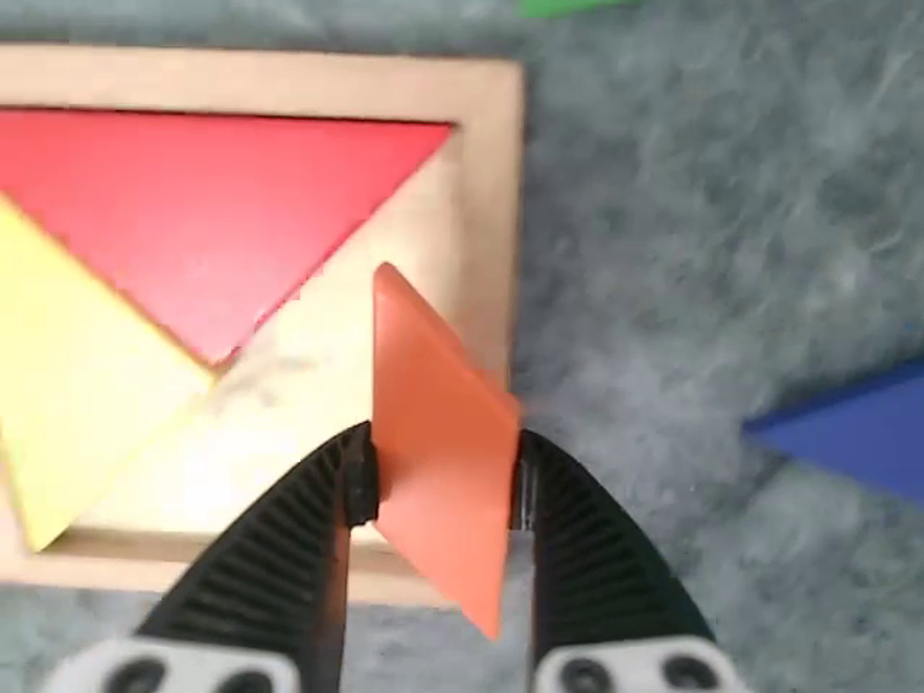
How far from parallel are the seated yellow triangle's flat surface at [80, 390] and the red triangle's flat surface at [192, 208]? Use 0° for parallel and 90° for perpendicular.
1°

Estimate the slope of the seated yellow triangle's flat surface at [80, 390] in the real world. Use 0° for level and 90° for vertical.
1°

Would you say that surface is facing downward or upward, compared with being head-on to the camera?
Down

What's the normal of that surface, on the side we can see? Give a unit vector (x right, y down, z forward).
x=-0.04, y=0.39, z=-0.92

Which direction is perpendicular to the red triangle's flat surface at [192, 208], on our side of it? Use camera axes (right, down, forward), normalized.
x=-0.03, y=0.40, z=-0.91

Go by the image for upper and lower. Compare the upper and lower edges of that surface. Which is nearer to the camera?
Upper

